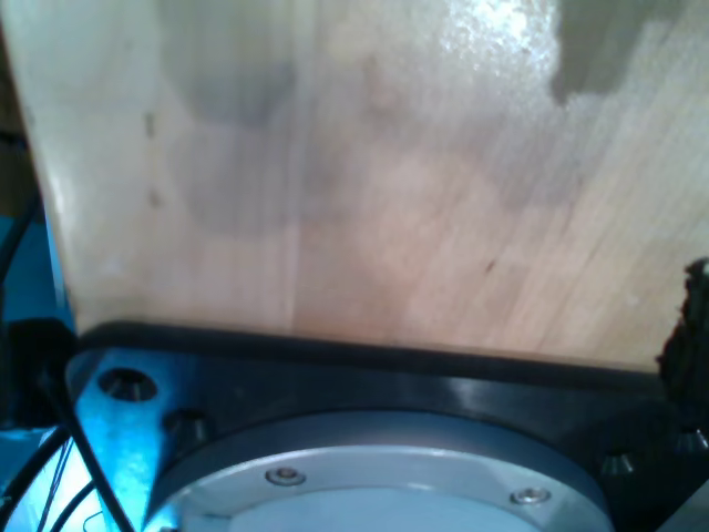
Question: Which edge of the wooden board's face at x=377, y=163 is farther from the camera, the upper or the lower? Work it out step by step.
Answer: Normal (right, down, forward): [-0.02, 0.69, -0.72]
Result: lower

